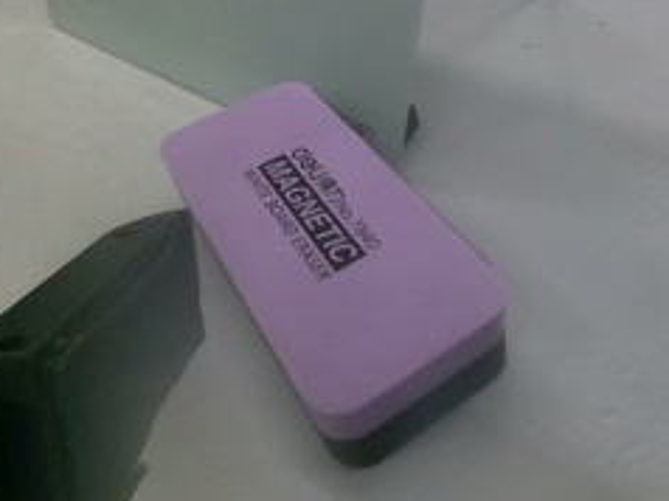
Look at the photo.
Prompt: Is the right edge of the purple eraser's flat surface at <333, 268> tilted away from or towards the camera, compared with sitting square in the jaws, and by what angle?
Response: 5° towards

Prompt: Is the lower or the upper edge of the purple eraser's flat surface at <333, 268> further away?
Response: upper

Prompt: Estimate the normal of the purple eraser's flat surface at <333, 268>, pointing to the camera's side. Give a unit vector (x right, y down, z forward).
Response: (-0.18, -0.62, -0.76)

